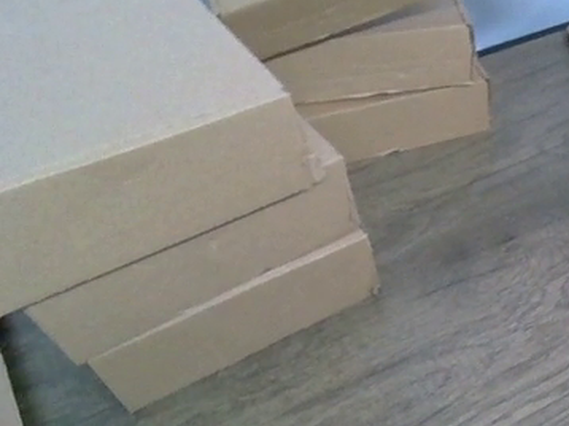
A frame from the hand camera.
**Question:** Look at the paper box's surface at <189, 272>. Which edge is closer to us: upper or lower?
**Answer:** upper

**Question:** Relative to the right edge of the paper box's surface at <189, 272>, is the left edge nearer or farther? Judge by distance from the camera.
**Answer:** nearer

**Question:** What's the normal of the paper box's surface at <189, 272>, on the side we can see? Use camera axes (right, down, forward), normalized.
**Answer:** (0.42, 0.61, -0.67)

